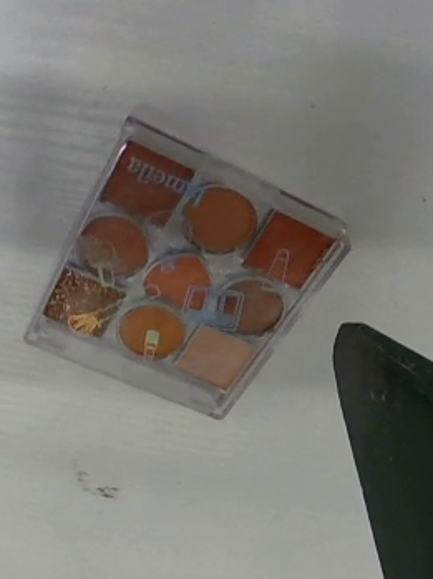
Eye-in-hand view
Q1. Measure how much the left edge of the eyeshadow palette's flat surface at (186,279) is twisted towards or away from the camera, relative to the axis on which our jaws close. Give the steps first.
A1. Normal (right, down, forward): x=0.03, y=0.55, z=-0.84
Line between the fingertips: x=1.00, y=0.00, z=0.07
Result: Away from the camera by 1°

